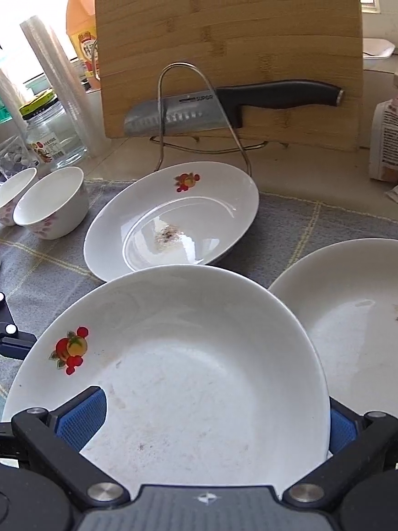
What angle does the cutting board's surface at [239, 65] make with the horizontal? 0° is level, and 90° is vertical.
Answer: 67°
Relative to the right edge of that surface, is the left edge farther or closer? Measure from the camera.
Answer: Farther
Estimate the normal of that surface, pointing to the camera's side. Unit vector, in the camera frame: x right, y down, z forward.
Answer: x=-0.59, y=0.40, z=-0.70
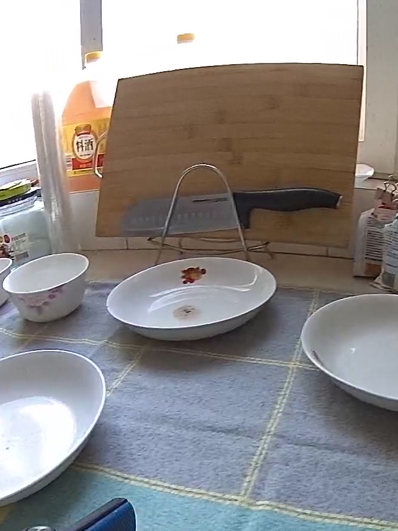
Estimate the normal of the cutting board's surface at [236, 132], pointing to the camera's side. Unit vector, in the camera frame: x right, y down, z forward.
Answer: x=-0.38, y=-0.02, z=-0.93
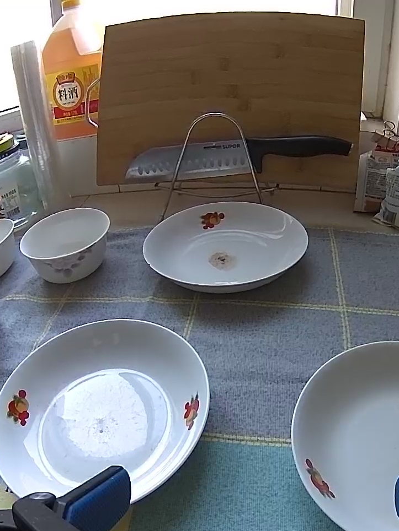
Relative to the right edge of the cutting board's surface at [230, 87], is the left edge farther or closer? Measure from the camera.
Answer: Farther
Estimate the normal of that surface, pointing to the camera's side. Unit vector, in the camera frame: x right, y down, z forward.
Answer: x=-0.20, y=0.22, z=-0.96
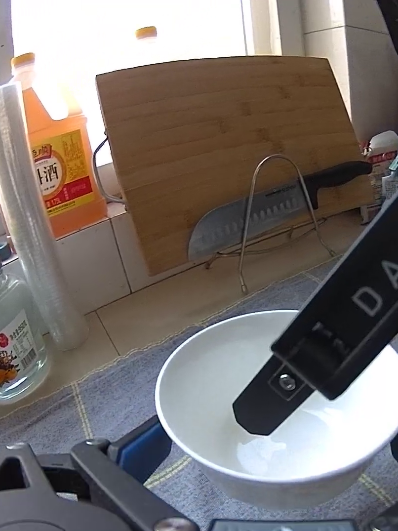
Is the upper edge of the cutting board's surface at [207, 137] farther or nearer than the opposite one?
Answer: Farther
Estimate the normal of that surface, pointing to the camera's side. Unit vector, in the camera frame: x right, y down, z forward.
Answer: x=0.32, y=-0.08, z=-0.94
